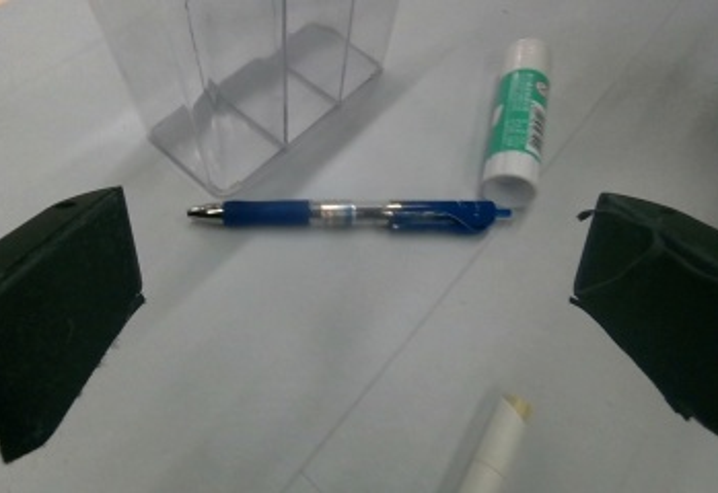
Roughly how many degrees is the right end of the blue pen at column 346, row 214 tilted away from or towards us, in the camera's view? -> away from us by 7°
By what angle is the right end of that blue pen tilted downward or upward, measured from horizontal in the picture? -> downward by 1°
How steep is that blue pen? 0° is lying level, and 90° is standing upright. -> 0°
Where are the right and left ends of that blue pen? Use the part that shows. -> column 509, row 218 and column 188, row 211
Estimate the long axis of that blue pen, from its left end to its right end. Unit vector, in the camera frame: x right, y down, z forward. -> (0.99, 0.02, 0.14)
